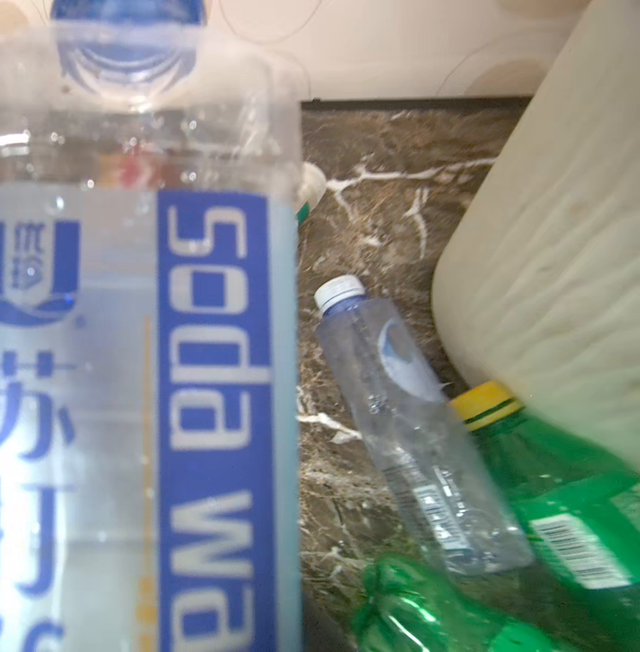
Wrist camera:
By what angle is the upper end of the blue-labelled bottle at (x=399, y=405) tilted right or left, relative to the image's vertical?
Left by 27 degrees

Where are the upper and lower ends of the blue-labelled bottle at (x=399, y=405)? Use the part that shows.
(x=335, y=278) and (x=484, y=574)

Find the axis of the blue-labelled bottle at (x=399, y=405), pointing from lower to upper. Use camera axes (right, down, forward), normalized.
x=-0.37, y=-0.87, z=0.32

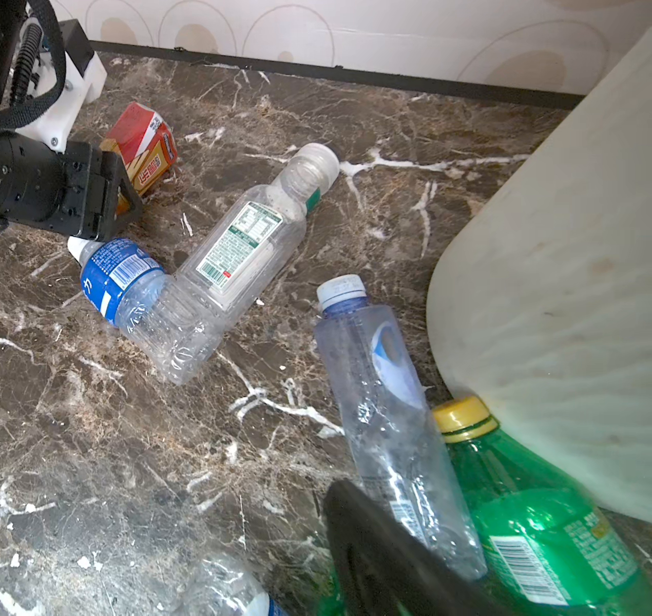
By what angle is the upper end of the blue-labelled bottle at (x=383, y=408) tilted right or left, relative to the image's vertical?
Left by 22 degrees

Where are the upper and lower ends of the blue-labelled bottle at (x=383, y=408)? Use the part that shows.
(x=332, y=279) and (x=452, y=581)

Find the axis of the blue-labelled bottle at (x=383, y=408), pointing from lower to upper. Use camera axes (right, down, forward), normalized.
x=-0.33, y=-0.91, z=0.23

